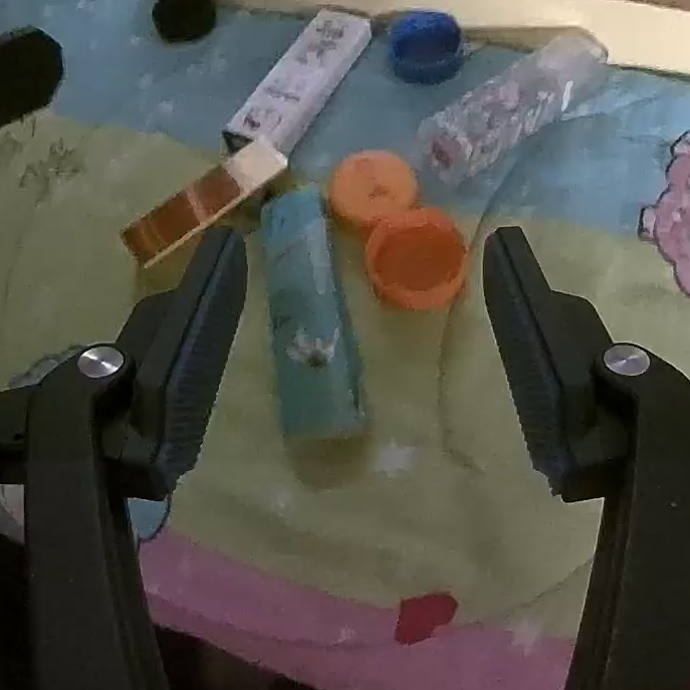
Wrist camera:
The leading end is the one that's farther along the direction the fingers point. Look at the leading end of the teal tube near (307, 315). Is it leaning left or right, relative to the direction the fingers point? left
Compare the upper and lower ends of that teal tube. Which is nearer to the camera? the lower end
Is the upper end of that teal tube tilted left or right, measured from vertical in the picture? left
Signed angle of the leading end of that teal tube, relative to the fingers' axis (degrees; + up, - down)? 29
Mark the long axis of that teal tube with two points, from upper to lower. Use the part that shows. (290, 186) and (327, 442)
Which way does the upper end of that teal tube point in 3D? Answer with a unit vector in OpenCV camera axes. x=-0.15, y=-0.92, z=0.36
